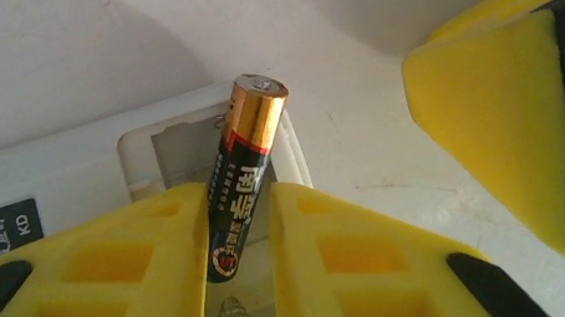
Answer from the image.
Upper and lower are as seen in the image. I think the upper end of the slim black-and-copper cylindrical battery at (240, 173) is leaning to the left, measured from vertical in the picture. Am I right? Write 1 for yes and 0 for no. 0
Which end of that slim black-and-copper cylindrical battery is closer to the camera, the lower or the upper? Upper.
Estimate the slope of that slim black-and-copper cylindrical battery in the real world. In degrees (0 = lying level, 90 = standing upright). 18 degrees.
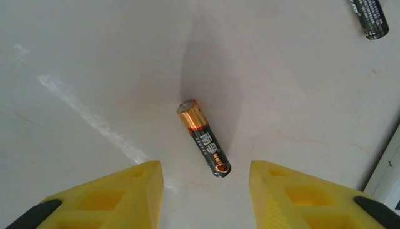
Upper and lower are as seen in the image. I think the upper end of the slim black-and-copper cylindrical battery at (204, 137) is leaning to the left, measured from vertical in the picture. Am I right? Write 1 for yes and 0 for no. 1
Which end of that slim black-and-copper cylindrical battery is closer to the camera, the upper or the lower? Upper.
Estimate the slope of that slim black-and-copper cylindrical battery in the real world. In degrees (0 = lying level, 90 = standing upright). 1 degree.
